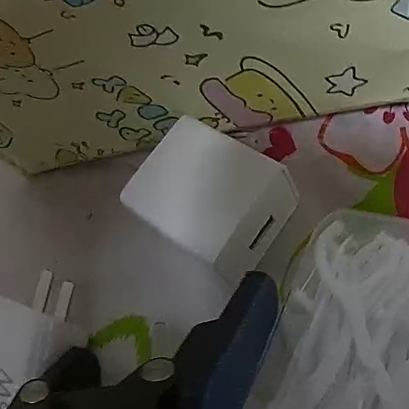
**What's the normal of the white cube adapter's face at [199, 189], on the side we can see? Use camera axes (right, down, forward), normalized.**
(-0.38, -0.43, -0.82)

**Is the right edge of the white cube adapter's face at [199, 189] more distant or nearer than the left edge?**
nearer

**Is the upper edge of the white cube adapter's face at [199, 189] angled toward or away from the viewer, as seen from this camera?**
away from the viewer

